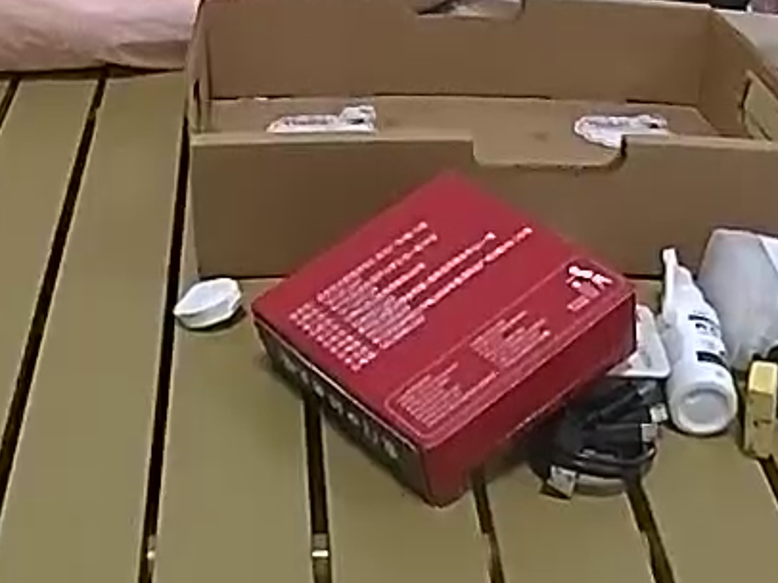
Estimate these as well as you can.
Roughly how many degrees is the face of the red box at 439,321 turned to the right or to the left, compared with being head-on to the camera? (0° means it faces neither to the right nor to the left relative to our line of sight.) 12 degrees left.
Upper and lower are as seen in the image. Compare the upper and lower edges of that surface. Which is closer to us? Lower.
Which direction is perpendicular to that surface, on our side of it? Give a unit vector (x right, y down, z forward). x=-0.18, y=-0.70, z=-0.69
